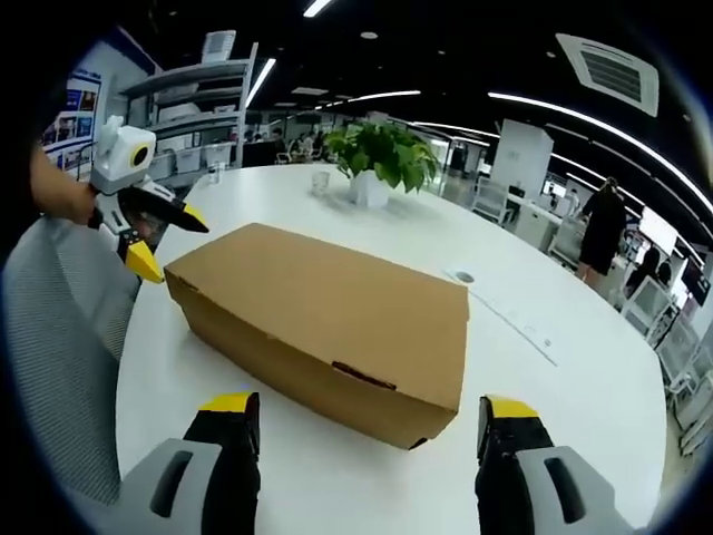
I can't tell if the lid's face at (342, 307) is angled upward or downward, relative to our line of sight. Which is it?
up
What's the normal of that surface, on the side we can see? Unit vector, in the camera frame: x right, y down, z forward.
x=0.13, y=-0.86, z=-0.49
